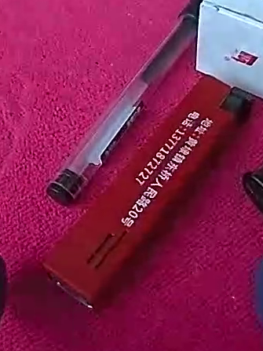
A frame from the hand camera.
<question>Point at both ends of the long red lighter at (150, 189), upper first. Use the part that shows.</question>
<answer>(234, 87) and (64, 290)</answer>
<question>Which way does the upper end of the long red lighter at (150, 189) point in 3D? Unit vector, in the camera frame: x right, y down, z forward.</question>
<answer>[0.61, -0.70, 0.37]</answer>
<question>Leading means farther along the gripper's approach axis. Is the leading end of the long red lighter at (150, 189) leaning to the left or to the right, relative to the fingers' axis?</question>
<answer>right</answer>
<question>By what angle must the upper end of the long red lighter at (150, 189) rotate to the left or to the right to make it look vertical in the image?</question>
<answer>turn it left by 40°</answer>
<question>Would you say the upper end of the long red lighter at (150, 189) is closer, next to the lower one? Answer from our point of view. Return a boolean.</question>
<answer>false</answer>
